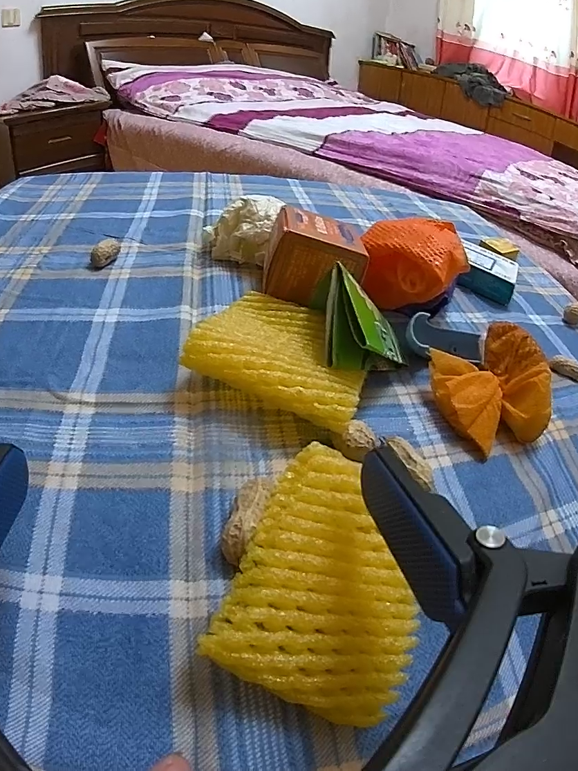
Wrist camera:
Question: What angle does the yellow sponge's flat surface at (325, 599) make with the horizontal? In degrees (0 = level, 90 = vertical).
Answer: 5 deg

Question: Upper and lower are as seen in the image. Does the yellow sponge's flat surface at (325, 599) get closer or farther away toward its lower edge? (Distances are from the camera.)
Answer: Closer

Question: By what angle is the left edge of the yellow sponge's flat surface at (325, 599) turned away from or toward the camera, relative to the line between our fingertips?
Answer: 2 deg toward the camera

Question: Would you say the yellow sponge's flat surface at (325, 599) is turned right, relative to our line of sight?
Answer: Yes

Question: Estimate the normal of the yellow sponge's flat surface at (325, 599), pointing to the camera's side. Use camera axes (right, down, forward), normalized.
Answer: [0.21, -0.66, -0.73]

